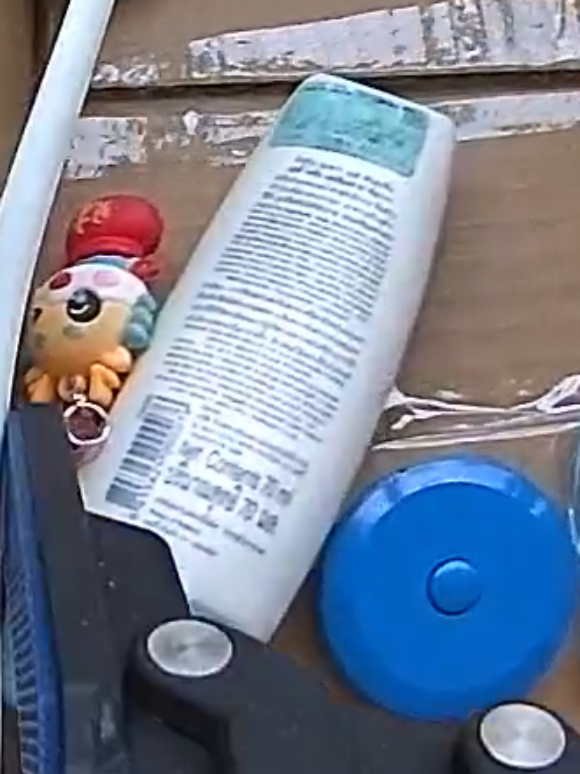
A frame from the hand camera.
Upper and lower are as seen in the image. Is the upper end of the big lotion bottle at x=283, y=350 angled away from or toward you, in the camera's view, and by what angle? away by 26°
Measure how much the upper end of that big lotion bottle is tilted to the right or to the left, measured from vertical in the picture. right by 23°
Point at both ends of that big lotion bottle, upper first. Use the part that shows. x=384, y=93 and x=166, y=600
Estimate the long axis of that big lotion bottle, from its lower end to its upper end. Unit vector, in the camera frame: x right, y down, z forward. (0.36, -0.85, 0.38)
